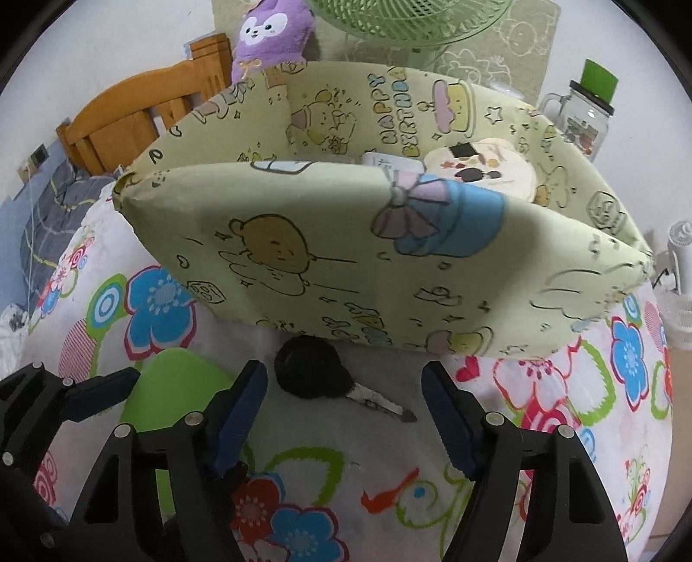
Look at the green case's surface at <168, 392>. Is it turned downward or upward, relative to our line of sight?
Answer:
Up
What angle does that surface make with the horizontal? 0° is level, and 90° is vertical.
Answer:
3°
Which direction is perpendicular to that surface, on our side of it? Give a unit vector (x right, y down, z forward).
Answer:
[0.03, -0.51, -0.86]
